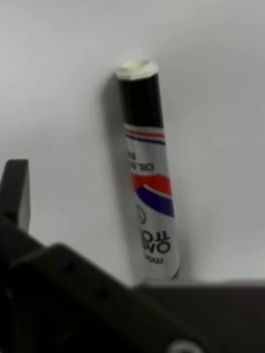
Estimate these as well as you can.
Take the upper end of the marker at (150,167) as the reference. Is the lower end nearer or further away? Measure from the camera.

further away

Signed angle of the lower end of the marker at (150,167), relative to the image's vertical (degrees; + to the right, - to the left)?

9

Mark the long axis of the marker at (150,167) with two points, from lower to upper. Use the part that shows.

(167,279) and (134,61)

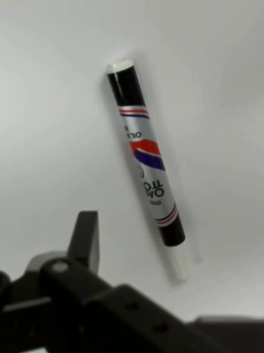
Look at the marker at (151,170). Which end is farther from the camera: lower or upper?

lower

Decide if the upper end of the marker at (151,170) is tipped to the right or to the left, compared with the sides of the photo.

left

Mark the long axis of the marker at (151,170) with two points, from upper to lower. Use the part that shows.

(118,61) and (184,279)

